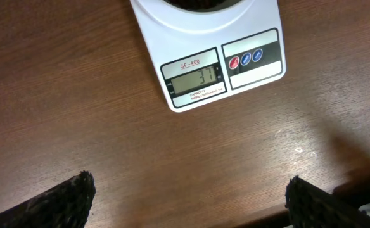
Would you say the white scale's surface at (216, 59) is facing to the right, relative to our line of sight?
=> yes
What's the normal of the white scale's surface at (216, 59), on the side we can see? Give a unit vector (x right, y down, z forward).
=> [0.09, 0.36, -0.93]
